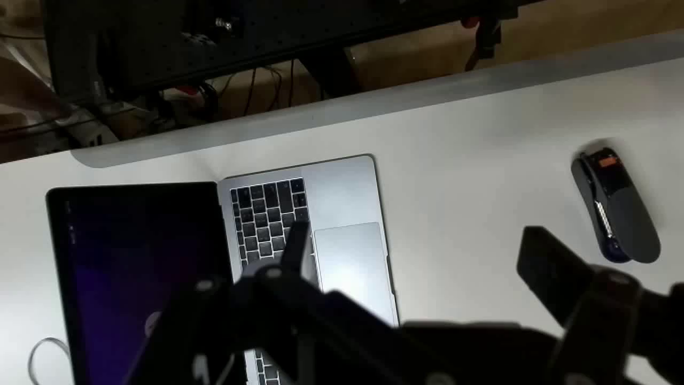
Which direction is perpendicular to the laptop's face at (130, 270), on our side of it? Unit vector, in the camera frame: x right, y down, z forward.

x=0.92, y=-0.14, z=-0.38

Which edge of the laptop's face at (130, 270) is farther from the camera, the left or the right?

right

